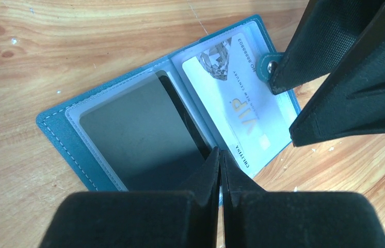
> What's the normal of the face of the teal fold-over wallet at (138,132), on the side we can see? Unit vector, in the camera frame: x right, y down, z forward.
x=0.34, y=-0.03, z=-0.94
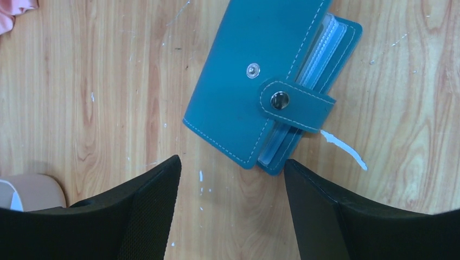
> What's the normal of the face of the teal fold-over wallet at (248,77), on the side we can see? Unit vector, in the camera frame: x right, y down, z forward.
x=-0.59, y=-0.03, z=-0.81
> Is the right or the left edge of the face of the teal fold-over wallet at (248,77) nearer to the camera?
right
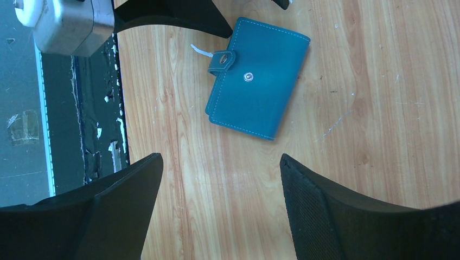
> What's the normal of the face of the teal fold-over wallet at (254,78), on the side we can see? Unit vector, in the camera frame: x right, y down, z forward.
x=-0.05, y=0.04, z=-1.00
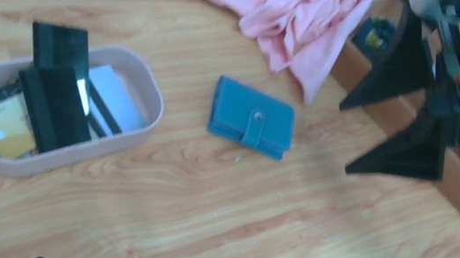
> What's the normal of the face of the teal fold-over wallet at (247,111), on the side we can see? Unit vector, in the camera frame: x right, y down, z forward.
x=0.46, y=-0.48, z=-0.75
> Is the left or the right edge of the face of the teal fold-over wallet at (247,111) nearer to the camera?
left
